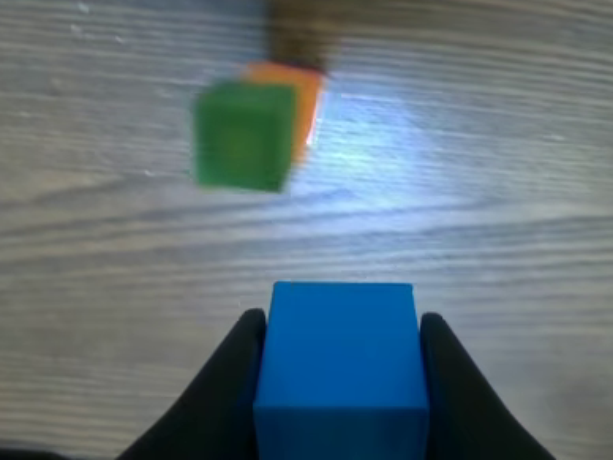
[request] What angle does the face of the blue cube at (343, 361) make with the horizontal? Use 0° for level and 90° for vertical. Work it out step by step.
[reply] Normal (right, down, forward): (0.00, -0.74, -0.67)
Up: (-0.10, 0.45, -0.89)
Result: 75 deg.
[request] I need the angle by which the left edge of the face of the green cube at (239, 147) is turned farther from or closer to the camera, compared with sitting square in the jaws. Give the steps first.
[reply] Normal (right, down, forward): (-0.13, 0.45, -0.88)
Line between the fingertips: (1.00, 0.03, -0.07)
Result: Farther from the camera by 3 deg.
